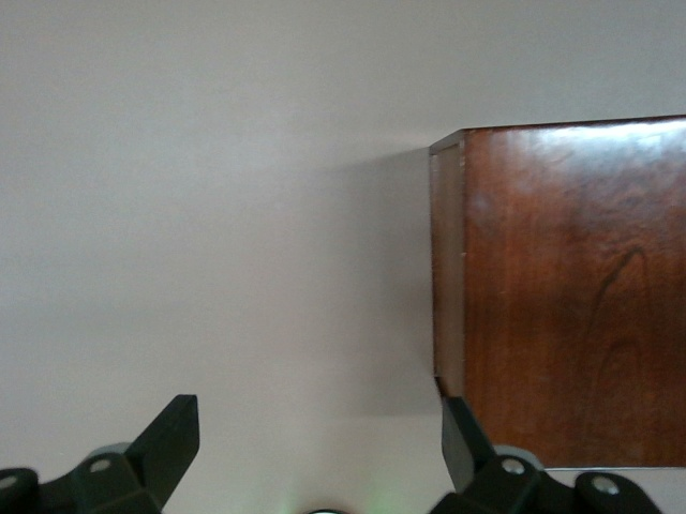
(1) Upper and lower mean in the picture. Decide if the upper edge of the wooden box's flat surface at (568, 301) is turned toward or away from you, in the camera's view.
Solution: Toward.
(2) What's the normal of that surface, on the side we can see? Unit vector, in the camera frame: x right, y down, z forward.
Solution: (-0.07, 0.18, -0.98)
